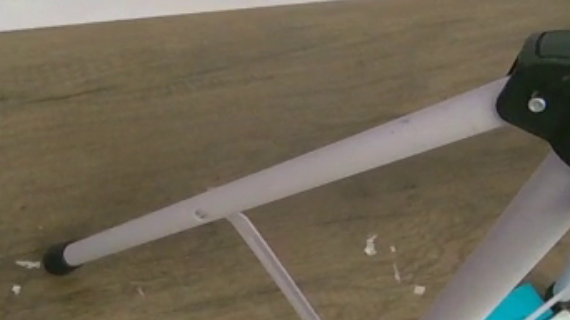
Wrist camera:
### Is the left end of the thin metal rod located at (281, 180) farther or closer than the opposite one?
farther

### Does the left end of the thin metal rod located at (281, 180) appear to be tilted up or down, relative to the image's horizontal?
down

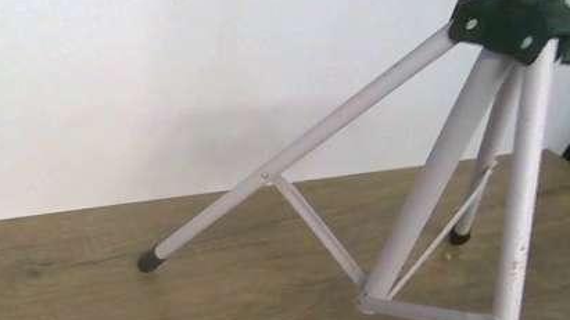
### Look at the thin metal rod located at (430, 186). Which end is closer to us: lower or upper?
upper

